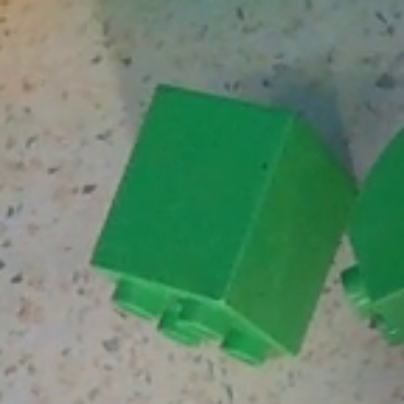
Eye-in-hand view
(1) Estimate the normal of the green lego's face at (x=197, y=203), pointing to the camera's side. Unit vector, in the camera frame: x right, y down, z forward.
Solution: x=-0.45, y=-0.41, z=-0.79
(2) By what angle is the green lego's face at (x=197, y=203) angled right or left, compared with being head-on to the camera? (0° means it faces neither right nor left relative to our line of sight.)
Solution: 30° left
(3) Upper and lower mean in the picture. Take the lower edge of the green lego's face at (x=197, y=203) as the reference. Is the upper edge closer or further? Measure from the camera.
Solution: Further
